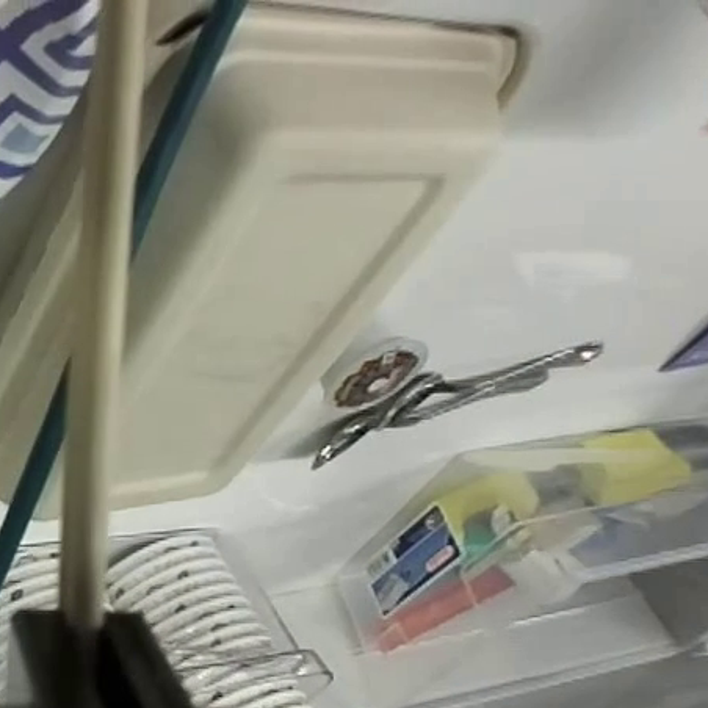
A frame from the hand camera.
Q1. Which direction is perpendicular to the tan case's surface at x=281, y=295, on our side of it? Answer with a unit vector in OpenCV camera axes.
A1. (0.51, 0.74, -0.44)

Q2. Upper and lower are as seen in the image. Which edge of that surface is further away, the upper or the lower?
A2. lower

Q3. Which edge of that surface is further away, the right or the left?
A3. right

